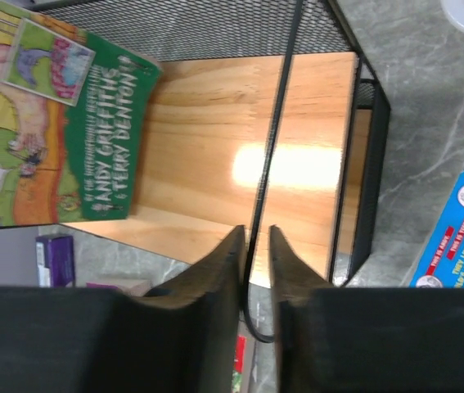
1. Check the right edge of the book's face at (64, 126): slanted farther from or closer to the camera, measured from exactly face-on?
Farther
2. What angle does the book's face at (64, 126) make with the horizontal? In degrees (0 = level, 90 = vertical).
80 degrees
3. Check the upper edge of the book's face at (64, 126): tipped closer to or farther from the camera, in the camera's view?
Closer
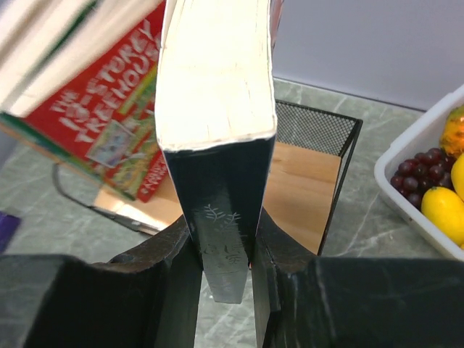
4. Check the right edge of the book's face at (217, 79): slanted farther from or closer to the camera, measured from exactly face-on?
Closer
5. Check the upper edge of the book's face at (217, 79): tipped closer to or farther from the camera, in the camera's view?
Farther
